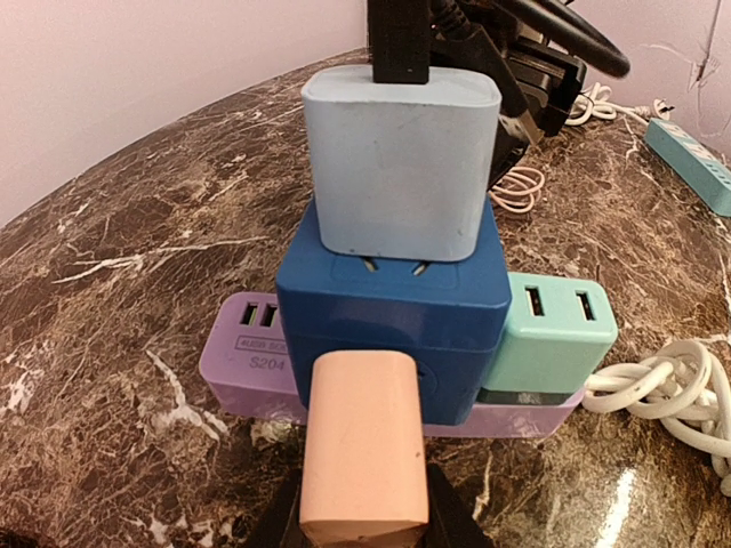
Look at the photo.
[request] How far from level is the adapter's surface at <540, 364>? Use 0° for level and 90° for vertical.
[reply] 83°
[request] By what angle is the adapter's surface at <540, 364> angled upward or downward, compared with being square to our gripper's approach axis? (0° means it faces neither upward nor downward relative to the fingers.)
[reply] downward by 15°
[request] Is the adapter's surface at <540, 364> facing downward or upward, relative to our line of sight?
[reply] downward
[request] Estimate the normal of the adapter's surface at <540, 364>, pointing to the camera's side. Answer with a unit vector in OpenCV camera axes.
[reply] (-0.13, 0.62, -0.78)
